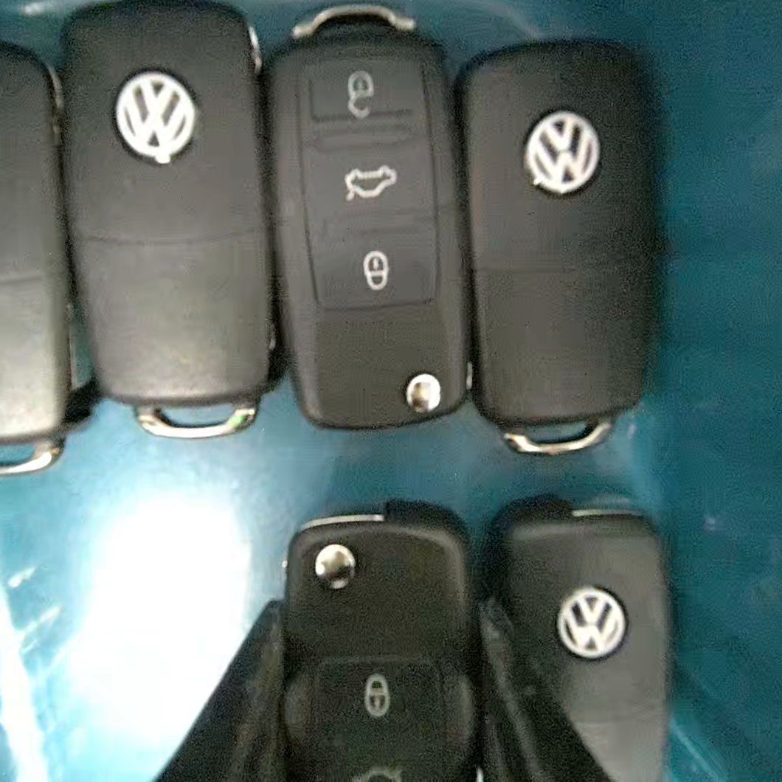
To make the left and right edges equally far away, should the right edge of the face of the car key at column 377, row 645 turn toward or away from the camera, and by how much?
turn it 2° away from the camera
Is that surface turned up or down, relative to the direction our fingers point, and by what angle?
42° up
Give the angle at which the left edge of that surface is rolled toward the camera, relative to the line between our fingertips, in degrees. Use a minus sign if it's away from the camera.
1
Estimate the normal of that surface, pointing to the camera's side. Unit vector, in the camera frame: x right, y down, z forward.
x=-0.01, y=-0.17, z=-0.98
